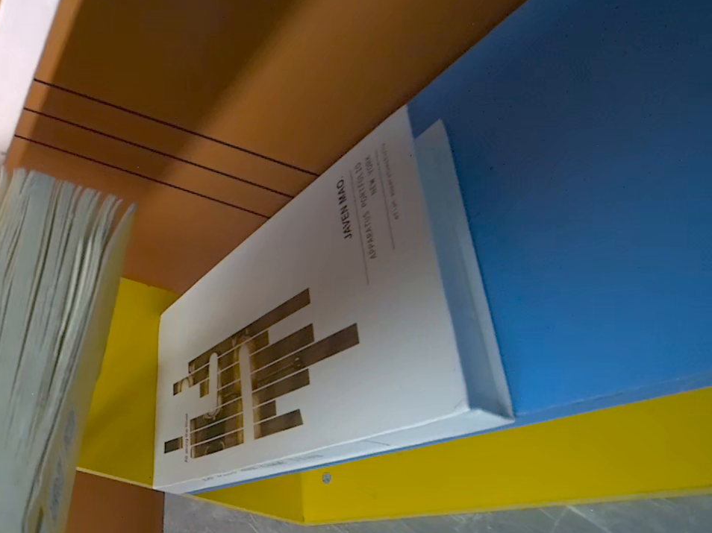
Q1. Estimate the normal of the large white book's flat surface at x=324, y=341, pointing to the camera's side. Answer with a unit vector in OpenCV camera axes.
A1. [-0.72, -0.27, -0.64]

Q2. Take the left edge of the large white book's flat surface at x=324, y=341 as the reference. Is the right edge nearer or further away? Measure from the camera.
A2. Nearer

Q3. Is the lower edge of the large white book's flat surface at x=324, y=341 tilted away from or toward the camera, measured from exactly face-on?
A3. Toward

